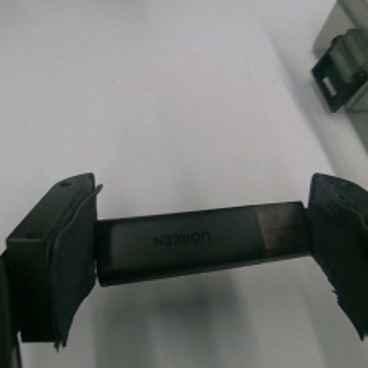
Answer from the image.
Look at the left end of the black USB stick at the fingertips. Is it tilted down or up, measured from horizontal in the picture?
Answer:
Down
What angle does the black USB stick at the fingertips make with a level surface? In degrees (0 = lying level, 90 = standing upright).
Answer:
4 degrees
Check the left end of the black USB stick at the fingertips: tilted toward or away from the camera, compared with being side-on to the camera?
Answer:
Toward
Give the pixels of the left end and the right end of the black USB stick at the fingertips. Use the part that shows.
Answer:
(95,257) and (307,226)
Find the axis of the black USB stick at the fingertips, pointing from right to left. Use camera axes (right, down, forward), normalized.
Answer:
x=-0.98, y=0.12, z=-0.16
